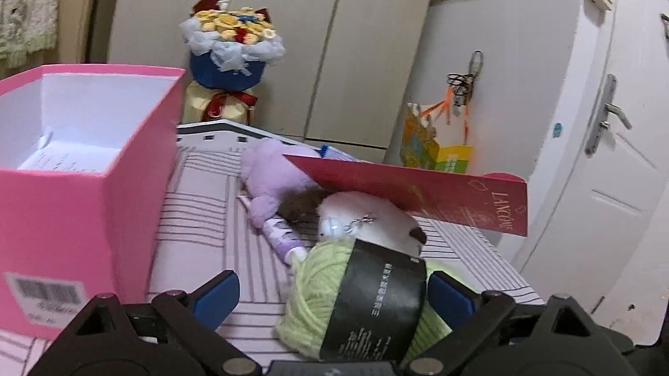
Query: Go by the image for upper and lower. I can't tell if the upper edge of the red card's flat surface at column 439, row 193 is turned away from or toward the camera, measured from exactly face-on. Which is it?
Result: Toward
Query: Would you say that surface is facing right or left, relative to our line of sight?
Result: Left
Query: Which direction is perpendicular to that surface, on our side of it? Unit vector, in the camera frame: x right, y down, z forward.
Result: [-0.39, 0.88, -0.29]
